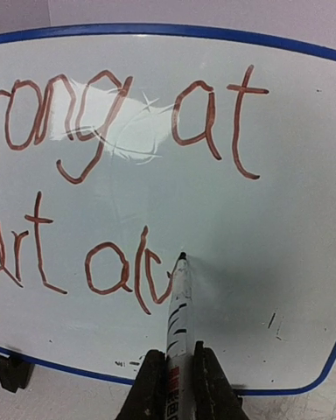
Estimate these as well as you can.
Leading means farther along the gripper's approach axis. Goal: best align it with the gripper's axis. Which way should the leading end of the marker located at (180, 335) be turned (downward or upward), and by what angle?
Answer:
Turn it up by 5 degrees
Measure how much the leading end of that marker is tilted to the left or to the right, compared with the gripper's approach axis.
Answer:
Right by 1 degree
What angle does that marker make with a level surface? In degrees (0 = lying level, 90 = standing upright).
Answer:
27 degrees
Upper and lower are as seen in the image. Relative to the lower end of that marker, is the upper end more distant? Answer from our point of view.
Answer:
Yes
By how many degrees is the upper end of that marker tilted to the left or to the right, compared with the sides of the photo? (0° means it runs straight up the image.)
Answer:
Right by 1 degree
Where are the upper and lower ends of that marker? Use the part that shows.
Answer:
(181, 252) and (179, 419)
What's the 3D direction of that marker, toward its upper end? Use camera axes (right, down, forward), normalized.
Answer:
x=0.05, y=-0.36, z=0.93
